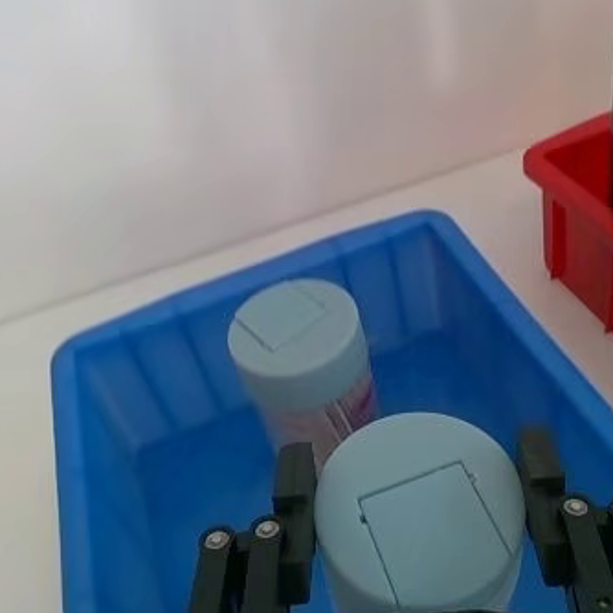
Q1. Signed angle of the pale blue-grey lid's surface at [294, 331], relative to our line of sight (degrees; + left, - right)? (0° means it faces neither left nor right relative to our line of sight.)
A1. 12

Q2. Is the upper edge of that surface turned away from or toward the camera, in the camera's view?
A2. Away.

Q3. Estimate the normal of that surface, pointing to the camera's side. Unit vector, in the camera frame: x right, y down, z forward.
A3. x=-0.15, y=-0.69, z=-0.71

